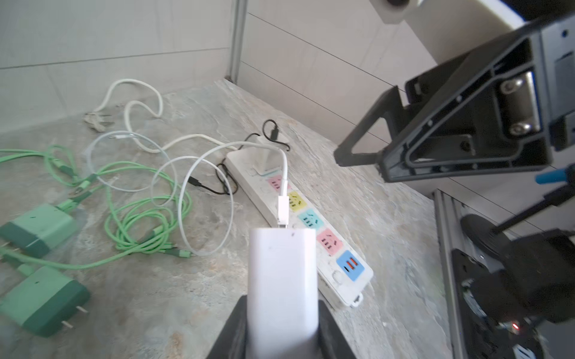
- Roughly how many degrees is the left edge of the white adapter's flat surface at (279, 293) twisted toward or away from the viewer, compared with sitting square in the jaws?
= 0 deg
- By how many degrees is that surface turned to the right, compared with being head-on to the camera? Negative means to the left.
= 1
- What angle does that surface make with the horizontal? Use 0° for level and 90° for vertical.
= 36 deg
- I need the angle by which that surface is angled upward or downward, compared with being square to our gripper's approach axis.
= 39 deg up
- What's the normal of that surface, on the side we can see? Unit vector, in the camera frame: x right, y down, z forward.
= (0.05, -0.26, -0.97)
